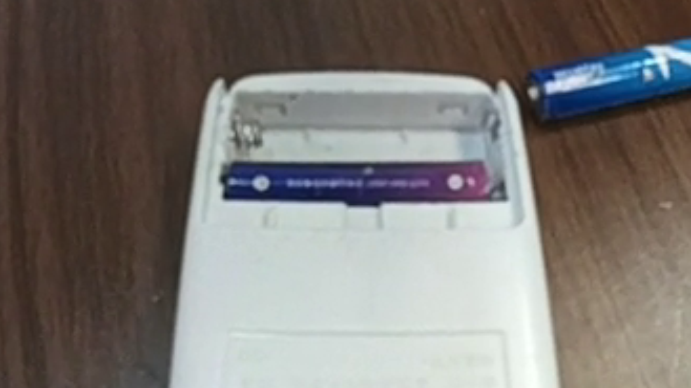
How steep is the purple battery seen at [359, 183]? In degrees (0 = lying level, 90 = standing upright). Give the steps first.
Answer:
Ends: left [225, 181]; right [492, 182]
Axis, right to left (right, down, forward): (-1.00, 0.00, 0.00)
Up: (-0.03, -0.49, -0.87)
Result: 2 degrees
